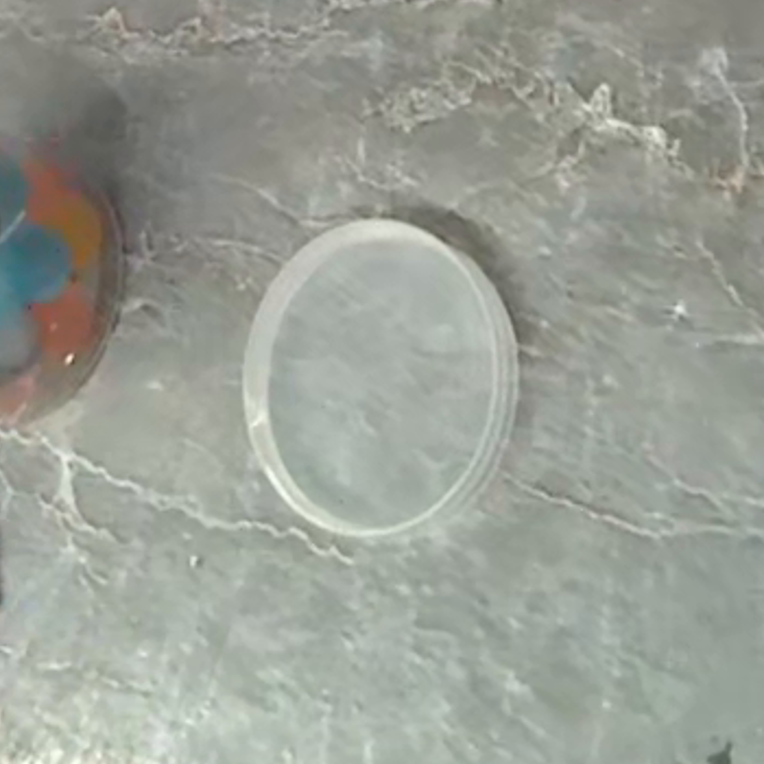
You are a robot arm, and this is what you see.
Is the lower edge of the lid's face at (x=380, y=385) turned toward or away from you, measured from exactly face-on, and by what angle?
6° toward
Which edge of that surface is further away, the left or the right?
left
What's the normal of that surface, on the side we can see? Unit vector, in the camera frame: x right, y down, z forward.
[-0.36, -0.10, -0.93]
